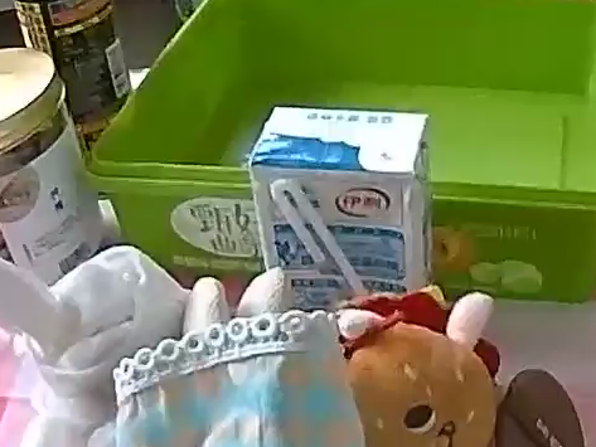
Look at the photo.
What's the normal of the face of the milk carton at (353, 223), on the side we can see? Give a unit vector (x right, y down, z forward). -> (-0.20, 0.61, -0.76)
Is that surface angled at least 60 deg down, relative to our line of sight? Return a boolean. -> false
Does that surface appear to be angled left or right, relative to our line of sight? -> left
